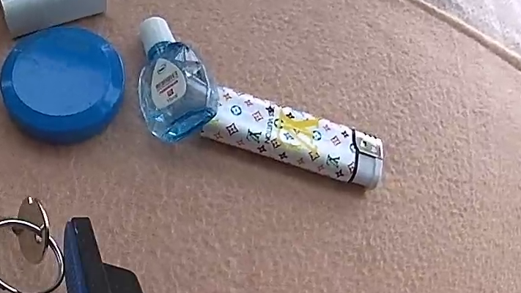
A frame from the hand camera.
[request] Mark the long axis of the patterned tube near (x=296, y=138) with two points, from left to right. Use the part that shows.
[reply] (x=208, y=109) and (x=383, y=169)
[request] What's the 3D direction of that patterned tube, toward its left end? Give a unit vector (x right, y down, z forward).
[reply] x=-0.93, y=-0.30, z=-0.20
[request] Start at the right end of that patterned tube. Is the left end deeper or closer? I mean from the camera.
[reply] closer
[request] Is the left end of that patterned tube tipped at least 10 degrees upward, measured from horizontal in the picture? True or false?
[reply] true
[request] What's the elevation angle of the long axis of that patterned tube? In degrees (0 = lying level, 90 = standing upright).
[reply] 0 degrees
